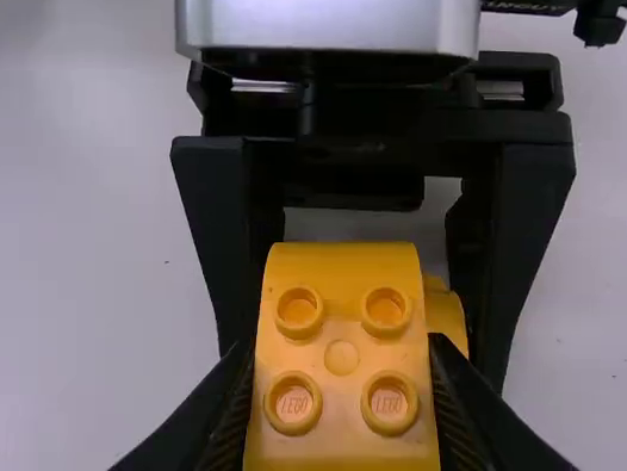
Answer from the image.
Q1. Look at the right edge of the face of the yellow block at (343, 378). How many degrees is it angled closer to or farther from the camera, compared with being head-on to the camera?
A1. 1° closer

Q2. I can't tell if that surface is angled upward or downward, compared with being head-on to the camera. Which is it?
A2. up

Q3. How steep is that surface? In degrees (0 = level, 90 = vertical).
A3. 9°

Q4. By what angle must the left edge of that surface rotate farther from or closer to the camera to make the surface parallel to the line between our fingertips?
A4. 0°

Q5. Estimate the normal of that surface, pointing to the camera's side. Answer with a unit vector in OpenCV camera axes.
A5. [-0.07, -0.44, -0.89]

